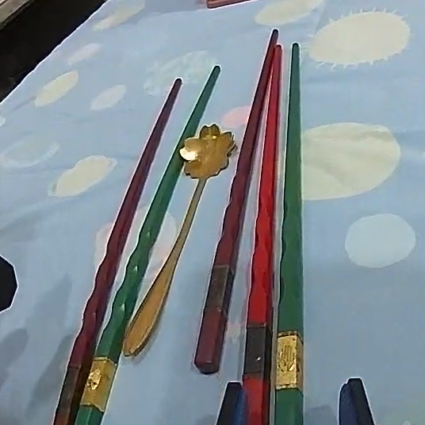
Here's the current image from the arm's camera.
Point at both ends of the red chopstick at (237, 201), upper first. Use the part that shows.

(275, 30) and (205, 373)

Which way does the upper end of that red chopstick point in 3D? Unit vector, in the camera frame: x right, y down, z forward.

x=0.17, y=-0.71, z=0.68

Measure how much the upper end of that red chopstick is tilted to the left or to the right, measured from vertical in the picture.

12 degrees to the right

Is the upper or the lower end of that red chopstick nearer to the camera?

The lower end

